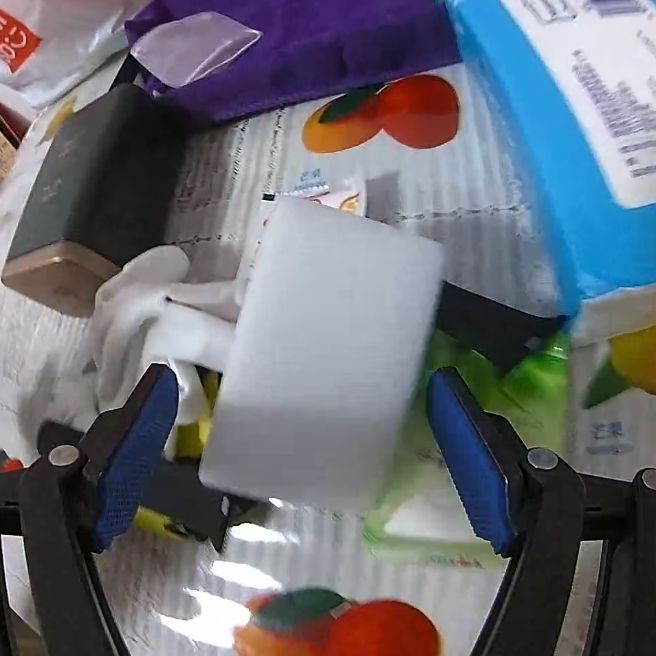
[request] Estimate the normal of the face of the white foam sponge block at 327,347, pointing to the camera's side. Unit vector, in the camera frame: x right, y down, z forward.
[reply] x=0.12, y=0.06, z=-0.99
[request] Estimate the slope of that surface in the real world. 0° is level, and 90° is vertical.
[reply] 35°.
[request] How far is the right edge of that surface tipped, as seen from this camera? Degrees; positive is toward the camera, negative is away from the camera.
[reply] -7
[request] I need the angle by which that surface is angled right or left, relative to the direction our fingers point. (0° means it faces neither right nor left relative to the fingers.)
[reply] Right by 3°.
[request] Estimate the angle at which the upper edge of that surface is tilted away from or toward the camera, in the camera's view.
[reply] Toward by 6°.
